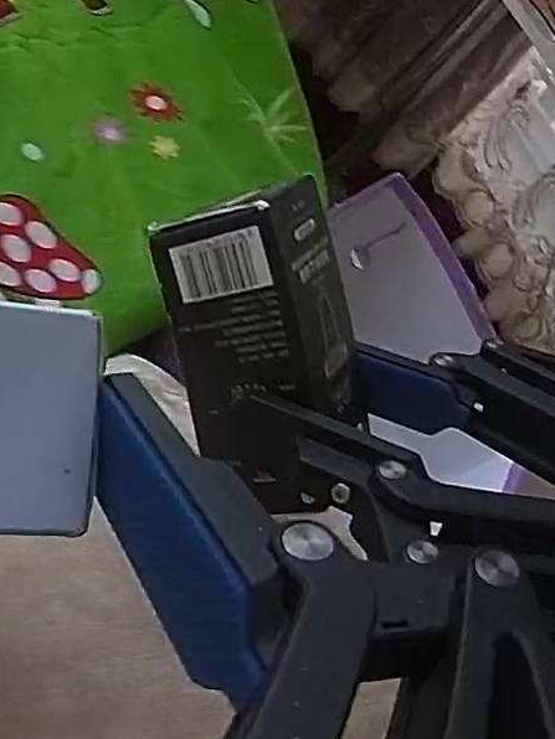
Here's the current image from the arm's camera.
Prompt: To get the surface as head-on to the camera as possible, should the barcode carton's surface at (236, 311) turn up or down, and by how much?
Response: Turn it 21 deg up.

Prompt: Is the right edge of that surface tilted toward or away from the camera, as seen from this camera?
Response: Toward the camera.

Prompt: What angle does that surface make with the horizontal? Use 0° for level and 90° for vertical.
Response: 81 deg.

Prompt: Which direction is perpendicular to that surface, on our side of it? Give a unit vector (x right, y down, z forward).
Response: [-0.32, 0.40, -0.86]

